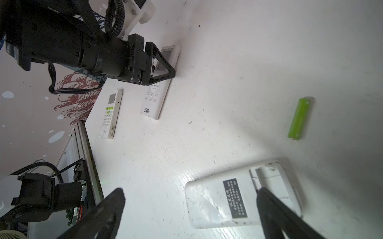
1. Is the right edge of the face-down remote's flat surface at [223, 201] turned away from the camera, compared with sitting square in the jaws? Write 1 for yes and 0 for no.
0
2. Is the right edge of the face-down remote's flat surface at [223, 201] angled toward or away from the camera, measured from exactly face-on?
toward the camera
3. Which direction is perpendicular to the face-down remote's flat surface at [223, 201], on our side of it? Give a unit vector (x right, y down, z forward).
(-0.56, -0.22, -0.80)
